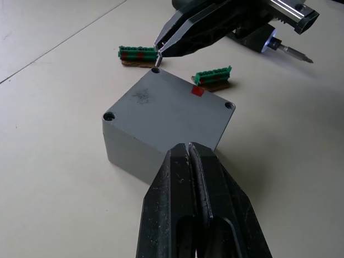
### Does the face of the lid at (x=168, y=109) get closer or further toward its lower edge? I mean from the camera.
closer

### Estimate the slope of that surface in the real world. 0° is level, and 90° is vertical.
1 degree

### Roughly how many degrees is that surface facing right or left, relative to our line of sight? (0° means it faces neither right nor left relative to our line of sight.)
right by 11 degrees

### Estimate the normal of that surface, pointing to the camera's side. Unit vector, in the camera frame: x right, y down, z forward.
(0.16, -0.58, -0.80)

